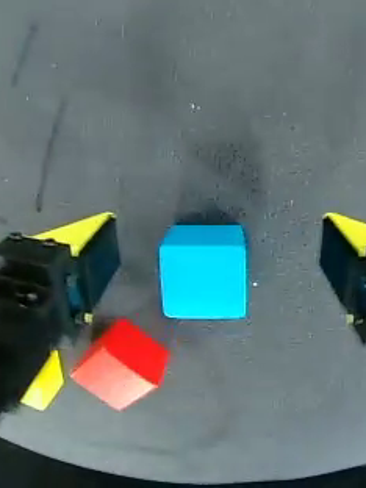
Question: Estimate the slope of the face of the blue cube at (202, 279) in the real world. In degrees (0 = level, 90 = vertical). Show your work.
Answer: Normal (right, down, forward): [-0.16, 0.19, -0.97]
Up: [-0.15, 0.29, -0.95]
Result: 6°.

